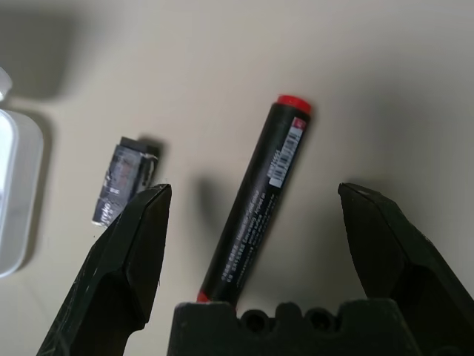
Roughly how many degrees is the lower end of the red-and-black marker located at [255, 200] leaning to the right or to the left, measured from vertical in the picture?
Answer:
21° left
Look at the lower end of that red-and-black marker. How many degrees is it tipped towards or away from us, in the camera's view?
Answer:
5° away
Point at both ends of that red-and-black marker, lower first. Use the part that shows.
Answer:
[213, 308] and [295, 96]
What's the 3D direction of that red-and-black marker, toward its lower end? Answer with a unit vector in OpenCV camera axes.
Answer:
[-0.36, 0.93, 0.03]
